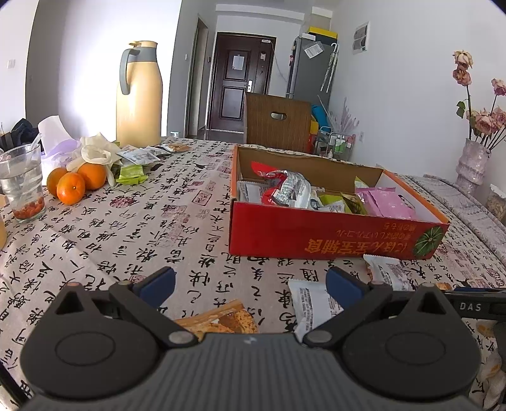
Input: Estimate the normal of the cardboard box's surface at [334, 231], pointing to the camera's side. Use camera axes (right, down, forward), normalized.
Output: [0.04, 0.54, -0.84]
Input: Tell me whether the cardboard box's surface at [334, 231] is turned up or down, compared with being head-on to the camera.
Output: down
